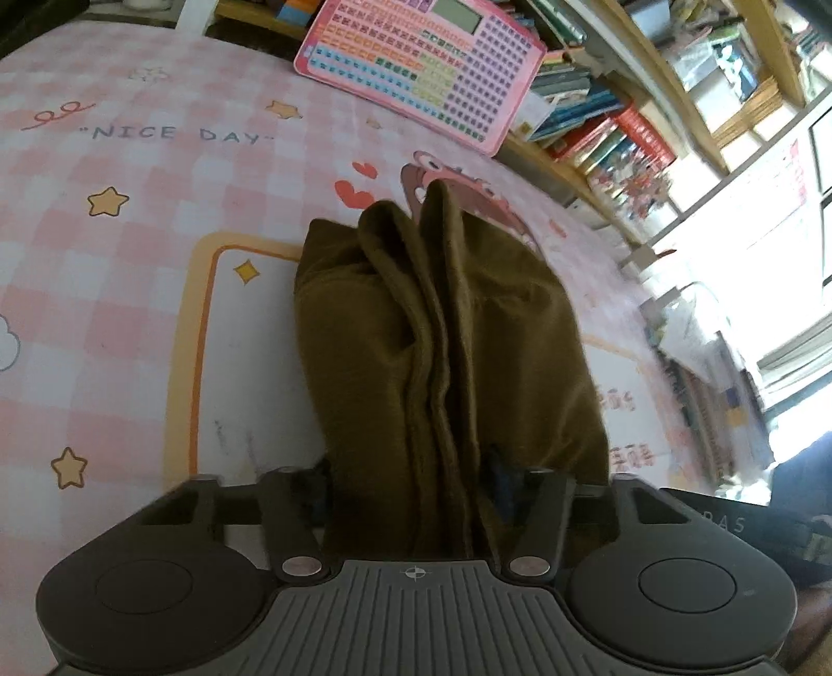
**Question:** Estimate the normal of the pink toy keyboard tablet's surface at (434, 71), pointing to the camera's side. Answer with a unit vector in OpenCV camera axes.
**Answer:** [0.43, 0.54, -0.73]

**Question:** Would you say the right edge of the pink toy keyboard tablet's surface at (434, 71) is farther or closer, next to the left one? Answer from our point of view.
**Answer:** Farther.

